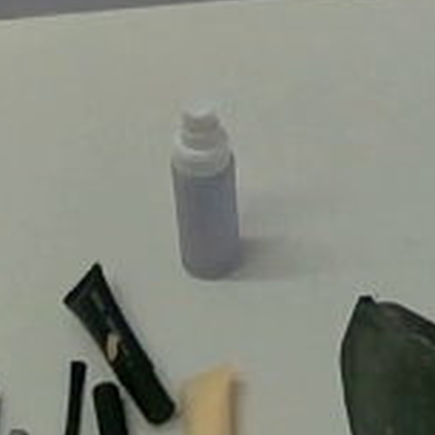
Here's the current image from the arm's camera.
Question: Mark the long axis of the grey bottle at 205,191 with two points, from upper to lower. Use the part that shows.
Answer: 198,106 and 212,277

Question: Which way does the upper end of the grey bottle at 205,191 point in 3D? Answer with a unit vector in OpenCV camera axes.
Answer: (-0.05, -0.75, -0.66)

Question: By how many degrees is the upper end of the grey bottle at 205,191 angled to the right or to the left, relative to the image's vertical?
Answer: 5° left

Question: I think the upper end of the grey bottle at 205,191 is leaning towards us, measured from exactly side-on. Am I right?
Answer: Yes

